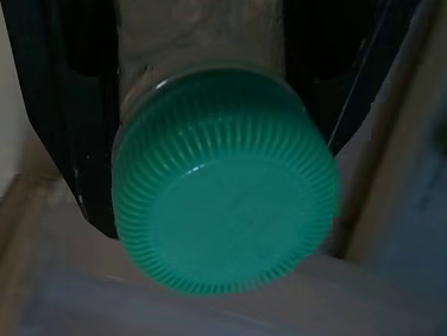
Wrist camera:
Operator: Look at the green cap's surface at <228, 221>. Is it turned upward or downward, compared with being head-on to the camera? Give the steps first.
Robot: Normal (right, down, forward): x=0.22, y=0.49, z=-0.84
Result: downward
